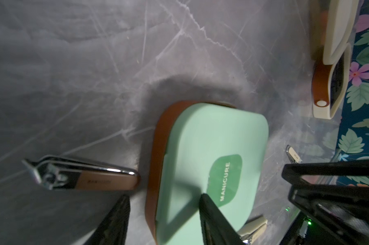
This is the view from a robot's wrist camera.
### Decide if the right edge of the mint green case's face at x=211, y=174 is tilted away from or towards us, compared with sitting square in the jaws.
away

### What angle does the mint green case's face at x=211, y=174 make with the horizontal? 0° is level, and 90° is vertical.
1 deg

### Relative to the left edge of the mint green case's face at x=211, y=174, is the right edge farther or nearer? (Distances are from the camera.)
farther

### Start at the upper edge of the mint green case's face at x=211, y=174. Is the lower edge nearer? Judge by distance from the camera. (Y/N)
N

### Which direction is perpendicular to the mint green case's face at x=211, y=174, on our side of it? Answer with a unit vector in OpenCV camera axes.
x=0.60, y=0.15, z=-0.79

